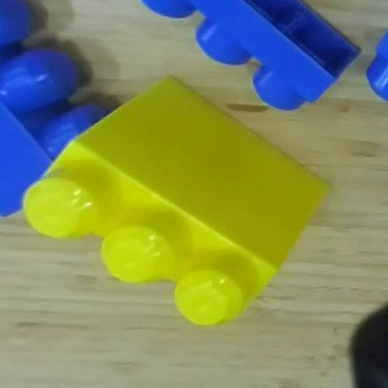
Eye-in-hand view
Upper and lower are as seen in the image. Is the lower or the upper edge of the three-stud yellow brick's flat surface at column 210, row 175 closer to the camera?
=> Lower
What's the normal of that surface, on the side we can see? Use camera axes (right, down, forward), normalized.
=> [0.45, -0.65, -0.61]
